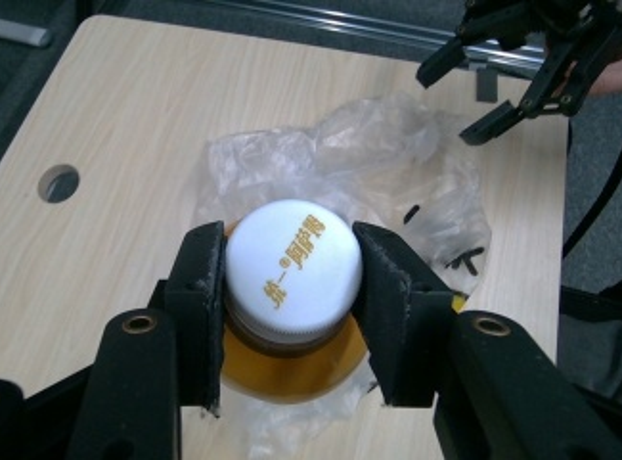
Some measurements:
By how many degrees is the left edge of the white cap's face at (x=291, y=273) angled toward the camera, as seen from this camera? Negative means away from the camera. 6
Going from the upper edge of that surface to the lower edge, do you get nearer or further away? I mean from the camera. Nearer
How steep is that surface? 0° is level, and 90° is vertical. 7°
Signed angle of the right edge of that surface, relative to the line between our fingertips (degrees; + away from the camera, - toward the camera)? 1
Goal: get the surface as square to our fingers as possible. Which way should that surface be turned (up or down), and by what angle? Turn it down by 38°
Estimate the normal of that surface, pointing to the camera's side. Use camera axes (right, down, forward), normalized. [0.14, -0.35, -0.92]
